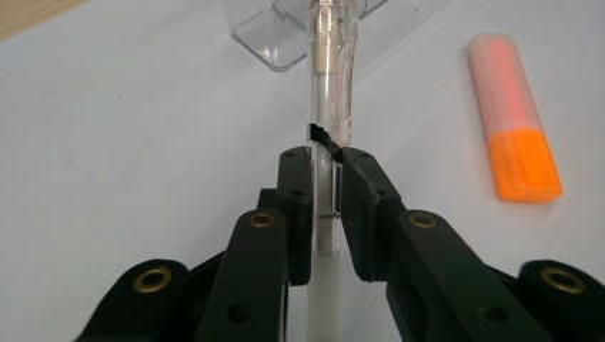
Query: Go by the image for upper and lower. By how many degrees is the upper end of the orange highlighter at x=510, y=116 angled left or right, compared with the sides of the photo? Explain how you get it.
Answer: Ends: upper x=487, y=30; lower x=533, y=203
Result: Left by 15 deg
